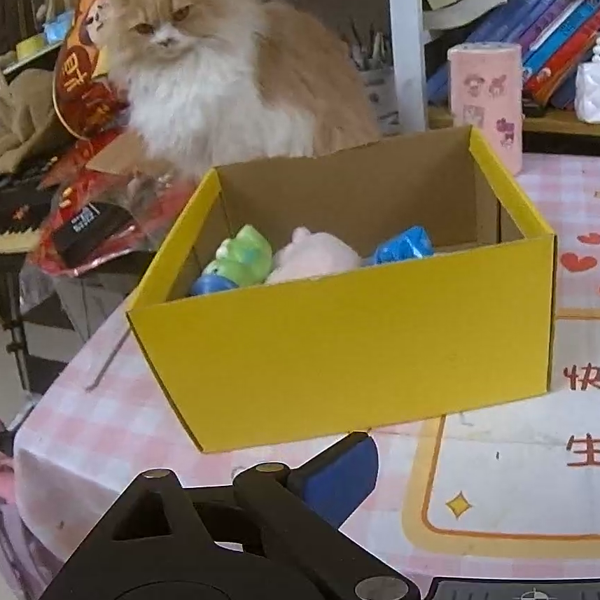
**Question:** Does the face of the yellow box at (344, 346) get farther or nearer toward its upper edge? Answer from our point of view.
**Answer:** Nearer

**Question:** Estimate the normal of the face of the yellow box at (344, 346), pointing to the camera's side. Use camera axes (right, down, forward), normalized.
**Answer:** x=-0.06, y=0.57, z=-0.82

